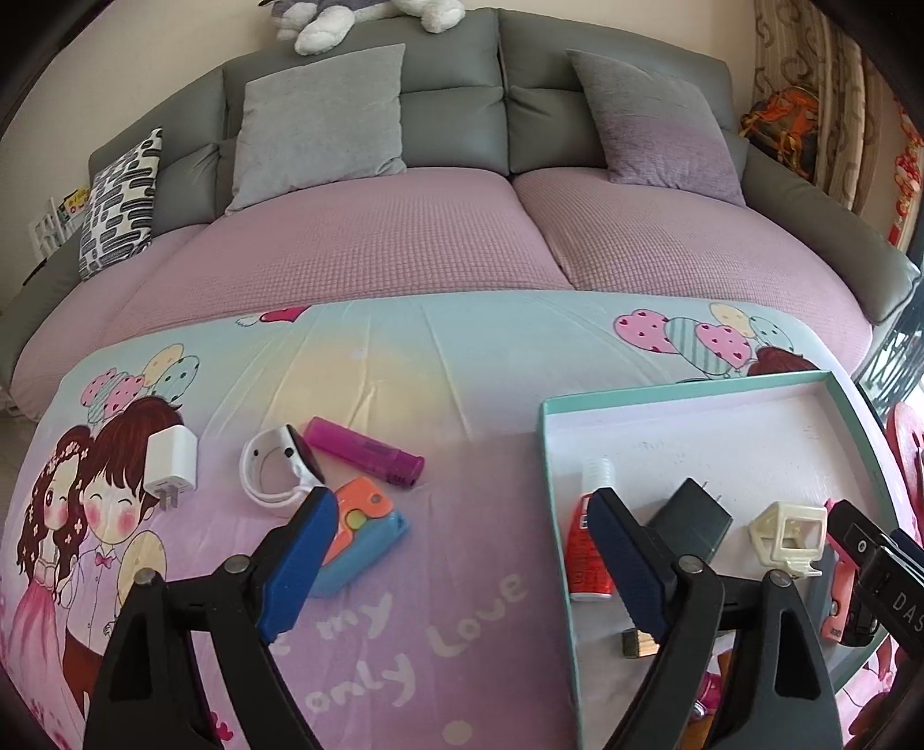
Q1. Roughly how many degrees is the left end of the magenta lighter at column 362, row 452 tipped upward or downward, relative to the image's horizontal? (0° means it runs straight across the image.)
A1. 24° upward.

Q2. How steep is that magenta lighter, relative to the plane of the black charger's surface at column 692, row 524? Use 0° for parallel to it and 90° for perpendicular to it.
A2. 0°.

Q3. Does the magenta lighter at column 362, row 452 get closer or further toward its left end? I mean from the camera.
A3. Further.

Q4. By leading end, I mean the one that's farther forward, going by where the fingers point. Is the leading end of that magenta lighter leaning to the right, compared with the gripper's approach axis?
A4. No.

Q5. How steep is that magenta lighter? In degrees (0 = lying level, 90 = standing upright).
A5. 0°.

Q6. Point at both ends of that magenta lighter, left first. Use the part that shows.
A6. column 305, row 426 and column 420, row 477

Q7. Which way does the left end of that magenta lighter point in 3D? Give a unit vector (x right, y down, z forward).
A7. x=-0.91, y=-0.27, z=0.30

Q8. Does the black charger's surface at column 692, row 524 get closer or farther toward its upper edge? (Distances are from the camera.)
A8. Farther.

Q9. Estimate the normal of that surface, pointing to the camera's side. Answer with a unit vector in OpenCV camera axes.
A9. x=-0.02, y=-0.70, z=-0.72

